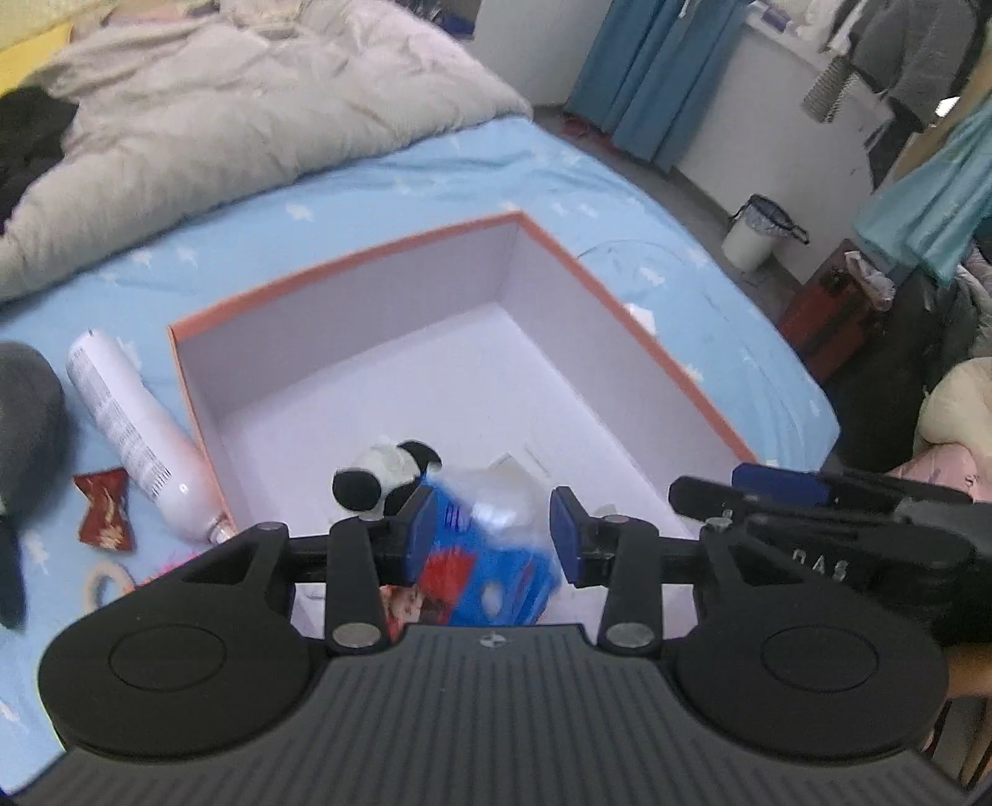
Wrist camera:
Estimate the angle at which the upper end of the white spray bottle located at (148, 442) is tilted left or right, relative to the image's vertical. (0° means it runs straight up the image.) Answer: 33 degrees left
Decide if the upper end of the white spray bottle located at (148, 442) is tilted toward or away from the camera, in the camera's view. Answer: away
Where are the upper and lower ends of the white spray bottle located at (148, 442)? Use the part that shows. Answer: (85, 331) and (224, 544)
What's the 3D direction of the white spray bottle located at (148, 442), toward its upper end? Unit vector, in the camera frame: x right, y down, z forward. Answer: [-0.76, -0.64, 0.10]
